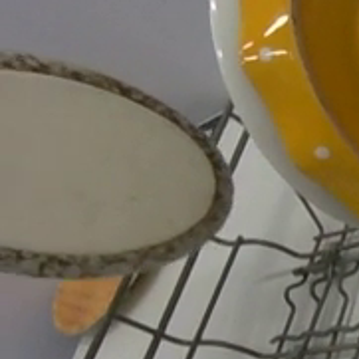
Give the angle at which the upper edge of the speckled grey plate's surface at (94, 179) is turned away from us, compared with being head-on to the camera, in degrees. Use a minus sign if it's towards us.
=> 22
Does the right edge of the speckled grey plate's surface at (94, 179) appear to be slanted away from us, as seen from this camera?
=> Yes.
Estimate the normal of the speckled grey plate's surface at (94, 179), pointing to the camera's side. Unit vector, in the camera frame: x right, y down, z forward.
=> (0.35, -0.36, -0.86)
